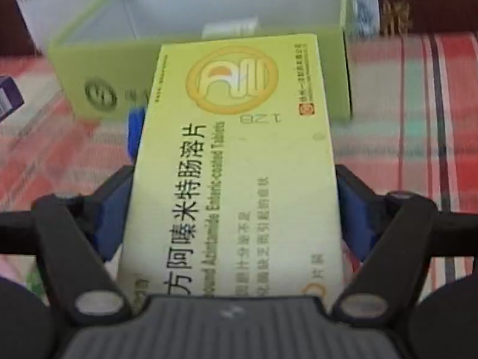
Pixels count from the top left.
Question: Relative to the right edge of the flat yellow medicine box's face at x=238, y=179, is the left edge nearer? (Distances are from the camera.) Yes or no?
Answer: No.

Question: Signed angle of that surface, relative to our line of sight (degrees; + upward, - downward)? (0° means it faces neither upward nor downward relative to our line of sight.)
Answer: 29

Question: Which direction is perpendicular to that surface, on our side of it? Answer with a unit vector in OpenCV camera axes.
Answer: (-0.14, -0.47, -0.87)

